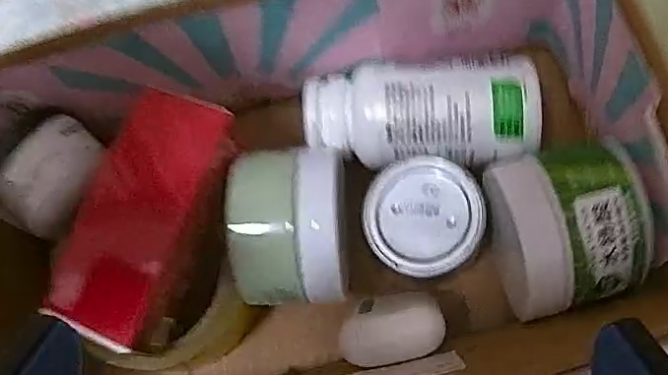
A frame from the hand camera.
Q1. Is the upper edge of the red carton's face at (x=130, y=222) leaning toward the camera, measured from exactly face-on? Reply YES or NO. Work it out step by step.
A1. Normal (right, down, forward): x=-0.09, y=-0.33, z=-0.94
Result: NO

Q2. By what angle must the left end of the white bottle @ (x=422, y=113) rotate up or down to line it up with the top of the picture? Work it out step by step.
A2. Ends: left (x=301, y=118); right (x=544, y=109)
Result: turn it 2° up

